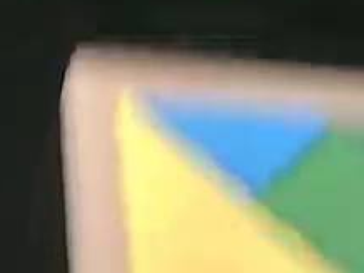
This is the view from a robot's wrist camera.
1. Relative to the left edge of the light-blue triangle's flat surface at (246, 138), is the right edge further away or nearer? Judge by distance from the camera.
further away
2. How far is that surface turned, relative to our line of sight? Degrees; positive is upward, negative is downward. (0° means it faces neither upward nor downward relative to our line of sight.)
25
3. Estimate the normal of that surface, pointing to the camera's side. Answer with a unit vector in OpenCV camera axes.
[0.41, -0.38, -0.83]
